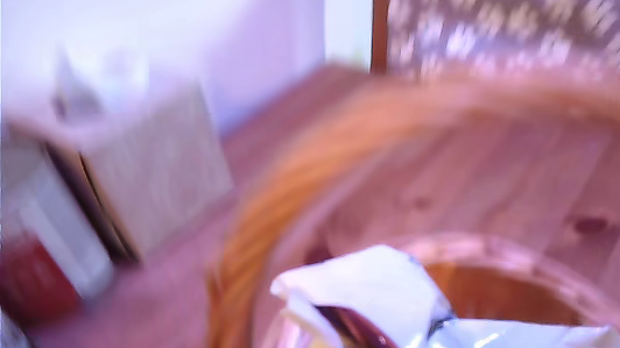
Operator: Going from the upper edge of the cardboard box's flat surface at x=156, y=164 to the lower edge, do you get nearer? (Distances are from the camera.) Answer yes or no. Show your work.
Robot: Normal (right, down, forward): x=0.77, y=0.29, z=-0.57
Result: No.
